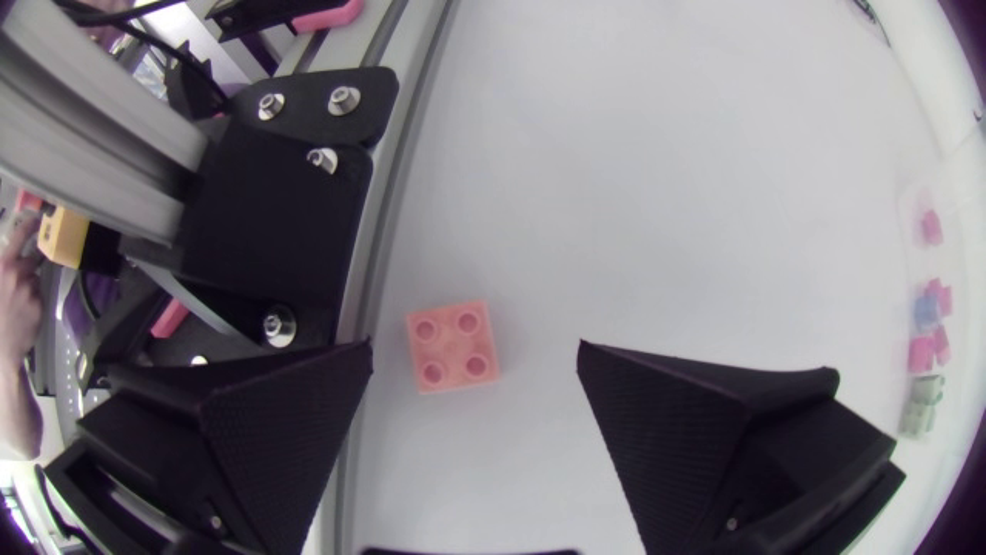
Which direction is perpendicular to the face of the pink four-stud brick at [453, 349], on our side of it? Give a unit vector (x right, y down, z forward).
(-0.02, -0.23, -0.97)
